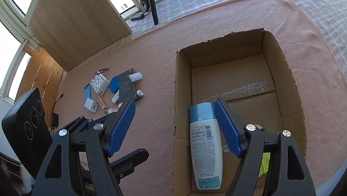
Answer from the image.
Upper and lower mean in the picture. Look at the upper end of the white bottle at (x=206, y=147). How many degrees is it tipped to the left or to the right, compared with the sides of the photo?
left by 6°

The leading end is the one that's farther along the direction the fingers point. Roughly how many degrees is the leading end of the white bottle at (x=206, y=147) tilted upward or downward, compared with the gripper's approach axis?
up by 41°

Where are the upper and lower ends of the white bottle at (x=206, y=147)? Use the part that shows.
(x=200, y=102) and (x=209, y=190)

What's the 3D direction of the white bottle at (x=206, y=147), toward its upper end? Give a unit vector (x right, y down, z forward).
(-0.05, -0.94, 0.35)

